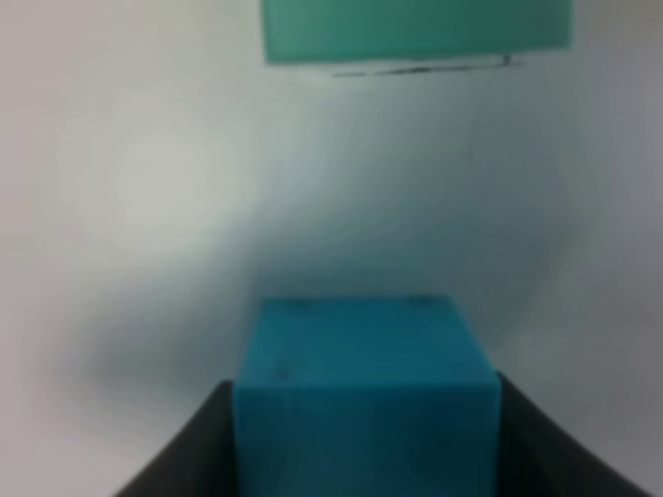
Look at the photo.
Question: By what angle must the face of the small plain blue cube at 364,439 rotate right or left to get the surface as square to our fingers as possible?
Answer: 0 degrees.

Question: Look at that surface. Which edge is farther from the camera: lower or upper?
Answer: The lower edge.

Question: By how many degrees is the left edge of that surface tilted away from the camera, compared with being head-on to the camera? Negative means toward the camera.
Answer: -6

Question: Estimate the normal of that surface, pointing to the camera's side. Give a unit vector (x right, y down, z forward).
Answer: [0.04, 0.25, -0.97]

